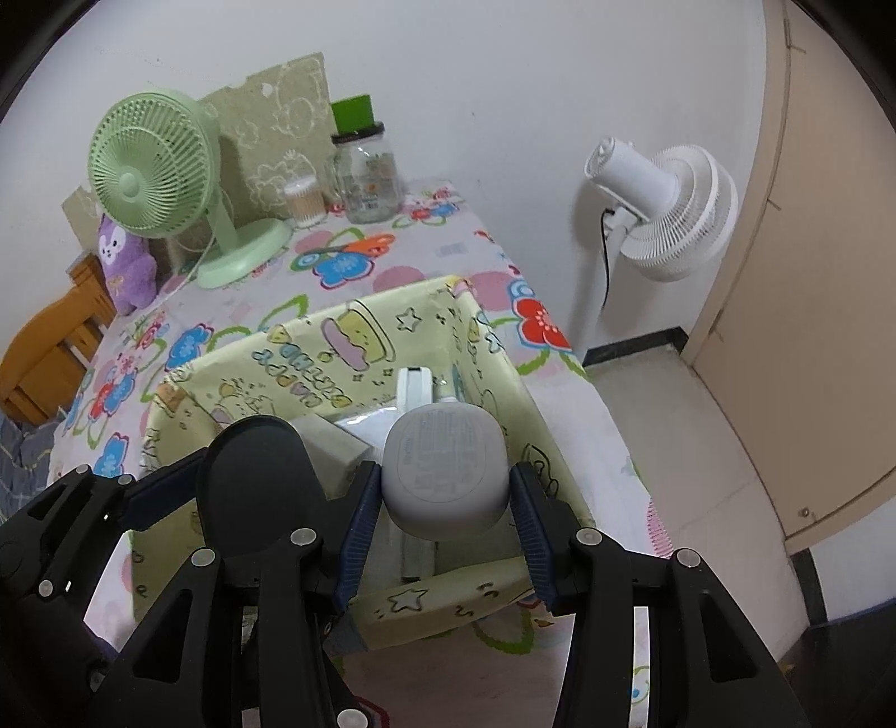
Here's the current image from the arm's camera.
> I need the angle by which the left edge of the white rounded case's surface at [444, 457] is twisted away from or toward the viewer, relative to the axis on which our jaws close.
4 degrees away from the viewer
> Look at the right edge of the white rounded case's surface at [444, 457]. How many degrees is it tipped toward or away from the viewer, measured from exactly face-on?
4 degrees toward the viewer
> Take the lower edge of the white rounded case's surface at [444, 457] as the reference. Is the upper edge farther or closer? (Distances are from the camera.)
farther
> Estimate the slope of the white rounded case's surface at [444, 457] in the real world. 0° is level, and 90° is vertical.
5 degrees
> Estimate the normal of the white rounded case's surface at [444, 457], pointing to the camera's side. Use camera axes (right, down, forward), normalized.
(-0.06, -0.70, -0.71)
